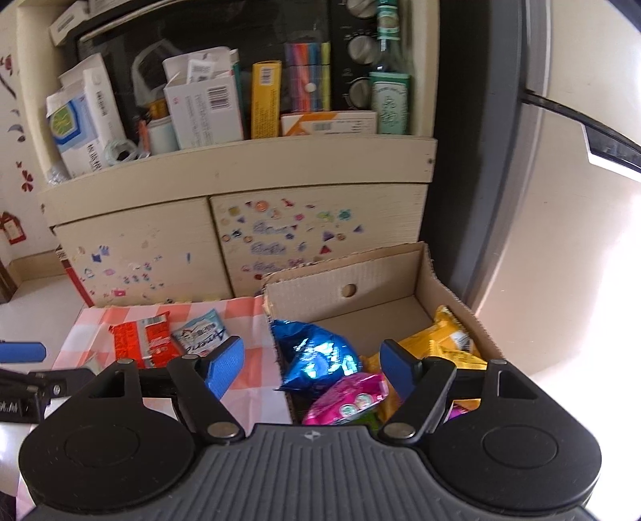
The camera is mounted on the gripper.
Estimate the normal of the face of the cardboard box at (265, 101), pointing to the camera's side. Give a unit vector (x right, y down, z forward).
[0.19, 0.60, -0.77]
